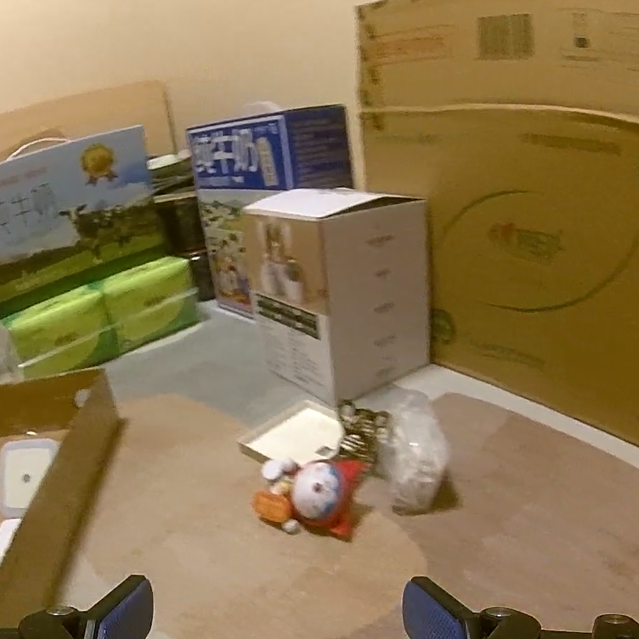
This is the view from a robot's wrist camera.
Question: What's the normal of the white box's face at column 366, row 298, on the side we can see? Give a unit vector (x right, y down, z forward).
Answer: x=0.60, y=0.23, z=-0.76

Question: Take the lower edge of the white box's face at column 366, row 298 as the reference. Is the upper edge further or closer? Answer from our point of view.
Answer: closer

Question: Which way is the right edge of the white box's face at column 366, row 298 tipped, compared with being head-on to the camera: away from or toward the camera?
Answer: away from the camera

